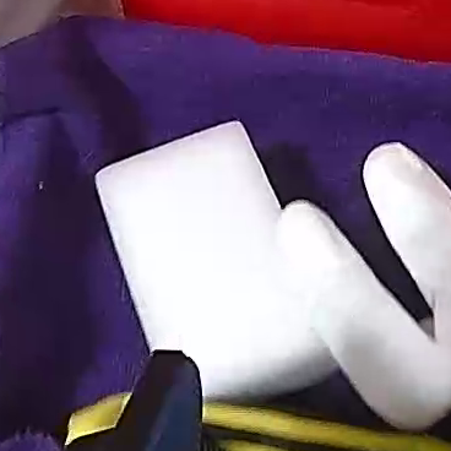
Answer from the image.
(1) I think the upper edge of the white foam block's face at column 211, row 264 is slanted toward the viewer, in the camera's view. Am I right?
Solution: no
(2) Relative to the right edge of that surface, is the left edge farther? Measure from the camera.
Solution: yes
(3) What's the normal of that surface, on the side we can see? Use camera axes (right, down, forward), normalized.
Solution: (-0.11, -0.46, -0.88)
